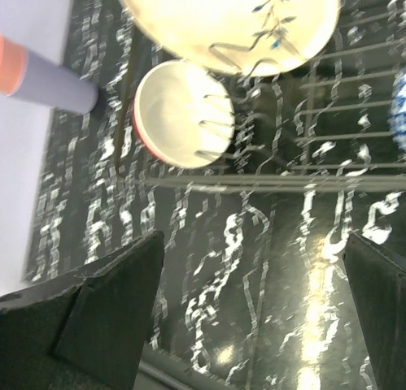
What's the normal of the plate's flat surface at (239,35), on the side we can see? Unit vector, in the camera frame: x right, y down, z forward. [-0.21, 0.95, -0.22]
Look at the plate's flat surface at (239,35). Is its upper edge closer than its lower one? yes
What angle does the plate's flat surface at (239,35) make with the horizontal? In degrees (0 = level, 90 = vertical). 80°
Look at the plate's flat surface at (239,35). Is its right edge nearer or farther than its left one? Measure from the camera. nearer
